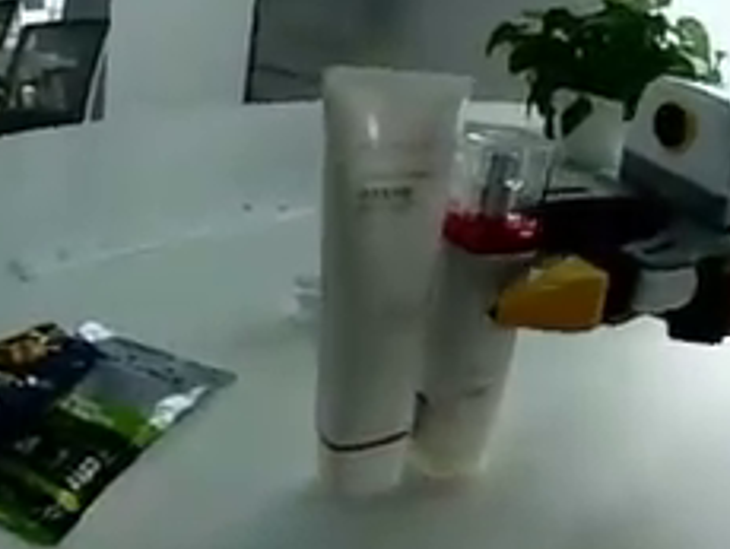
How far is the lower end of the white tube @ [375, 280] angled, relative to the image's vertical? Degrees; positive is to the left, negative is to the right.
5
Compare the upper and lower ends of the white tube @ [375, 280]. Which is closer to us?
Upper.
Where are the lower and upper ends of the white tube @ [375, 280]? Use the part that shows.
[360, 492] and [398, 70]
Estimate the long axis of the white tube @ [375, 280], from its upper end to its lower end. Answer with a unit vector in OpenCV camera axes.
(-0.07, 0.93, 0.36)
